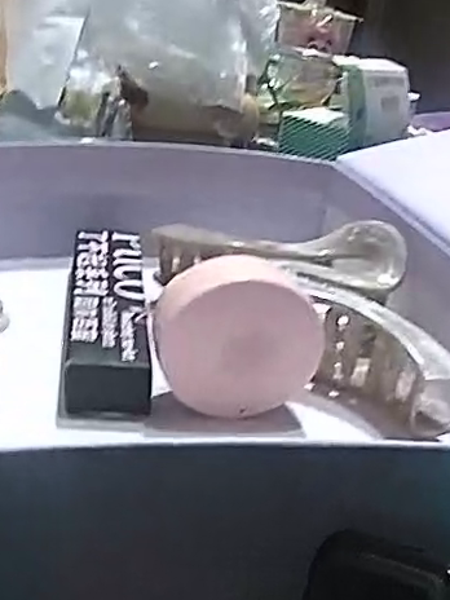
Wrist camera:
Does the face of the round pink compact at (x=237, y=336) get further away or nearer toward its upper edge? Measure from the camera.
nearer
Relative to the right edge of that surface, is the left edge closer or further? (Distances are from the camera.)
closer
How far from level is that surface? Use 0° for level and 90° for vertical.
86 degrees
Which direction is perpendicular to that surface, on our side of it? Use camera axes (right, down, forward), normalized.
[0.27, 0.36, -0.89]
